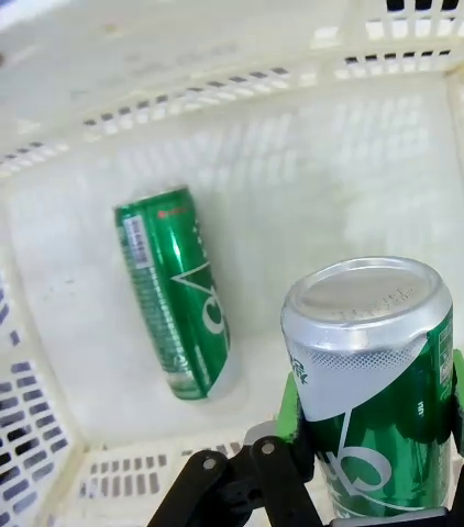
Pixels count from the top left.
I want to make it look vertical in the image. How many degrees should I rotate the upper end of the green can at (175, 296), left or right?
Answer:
turn it 16° right
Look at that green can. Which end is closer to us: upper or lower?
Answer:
upper
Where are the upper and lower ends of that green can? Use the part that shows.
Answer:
(149, 194) and (208, 396)
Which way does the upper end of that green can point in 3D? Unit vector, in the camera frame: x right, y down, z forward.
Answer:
(-0.24, -0.96, -0.14)
